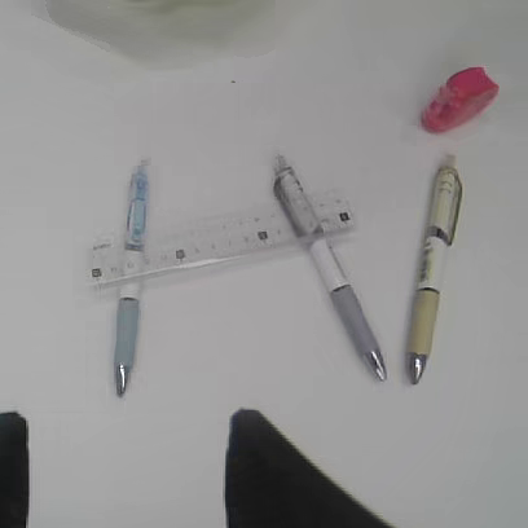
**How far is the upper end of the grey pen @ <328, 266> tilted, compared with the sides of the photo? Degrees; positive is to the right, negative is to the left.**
-27

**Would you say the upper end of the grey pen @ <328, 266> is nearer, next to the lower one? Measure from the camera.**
No

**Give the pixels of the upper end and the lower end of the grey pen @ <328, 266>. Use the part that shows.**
<274, 158> and <385, 379>

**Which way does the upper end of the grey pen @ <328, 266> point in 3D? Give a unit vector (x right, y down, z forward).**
(-0.39, -0.87, 0.30)

